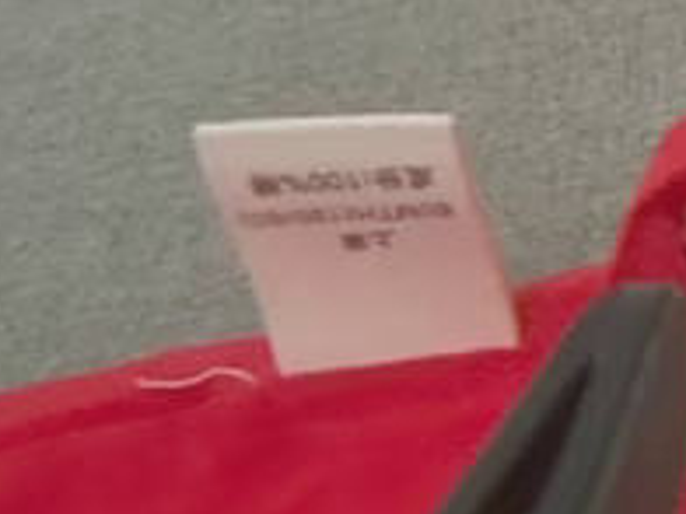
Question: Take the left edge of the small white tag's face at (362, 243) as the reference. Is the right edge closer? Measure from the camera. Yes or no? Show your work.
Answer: Normal (right, down, forward): [-0.24, 0.65, -0.72]
Result: Yes.

